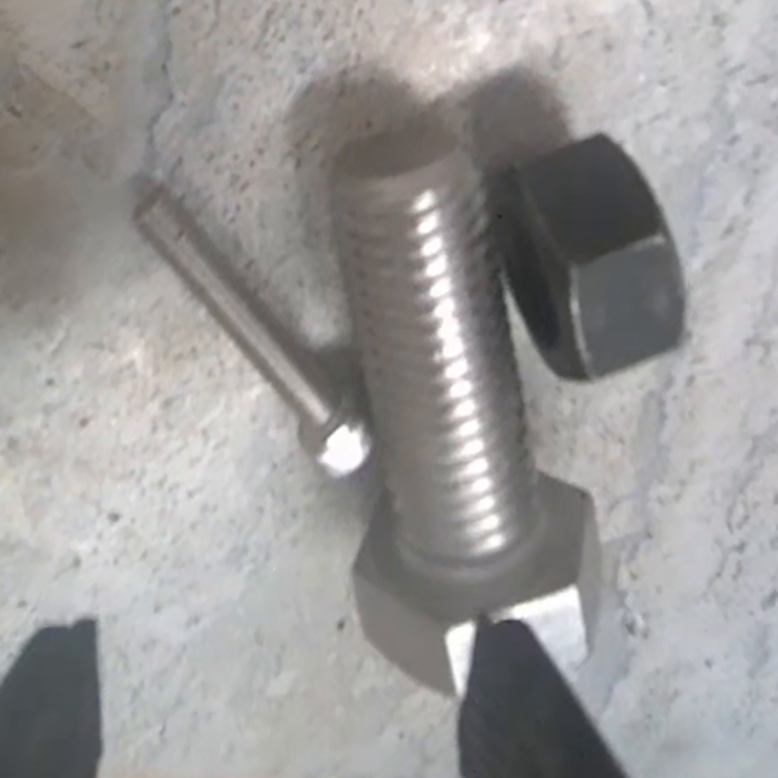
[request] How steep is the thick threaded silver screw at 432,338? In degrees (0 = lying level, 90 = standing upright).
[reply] 6 degrees
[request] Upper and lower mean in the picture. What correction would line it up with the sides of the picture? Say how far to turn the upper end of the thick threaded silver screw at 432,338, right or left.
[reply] turn it 11 degrees right
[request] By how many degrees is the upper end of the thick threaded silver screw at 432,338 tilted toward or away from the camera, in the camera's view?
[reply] 29 degrees toward
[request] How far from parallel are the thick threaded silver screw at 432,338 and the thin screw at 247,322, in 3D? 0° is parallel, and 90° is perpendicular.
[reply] 26 degrees
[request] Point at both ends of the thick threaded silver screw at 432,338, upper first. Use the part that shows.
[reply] 392,127 and 475,569
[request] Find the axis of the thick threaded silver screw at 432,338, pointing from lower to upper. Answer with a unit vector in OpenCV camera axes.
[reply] [-0.18, -0.85, -0.50]
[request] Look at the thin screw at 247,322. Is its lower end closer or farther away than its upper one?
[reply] farther away
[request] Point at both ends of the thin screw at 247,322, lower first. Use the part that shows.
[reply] 366,461 and 132,189
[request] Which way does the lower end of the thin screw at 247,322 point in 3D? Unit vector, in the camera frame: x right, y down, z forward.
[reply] [0.58, 0.62, 0.52]
